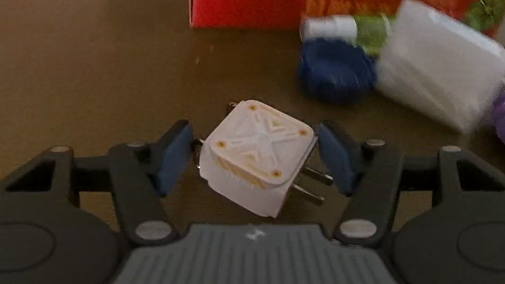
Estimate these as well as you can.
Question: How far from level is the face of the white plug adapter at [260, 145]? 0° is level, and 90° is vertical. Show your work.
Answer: Normal (right, down, forward): x=0.16, y=-0.55, z=-0.82
Up: x=0.13, y=-0.61, z=-0.78
Result: 4 degrees

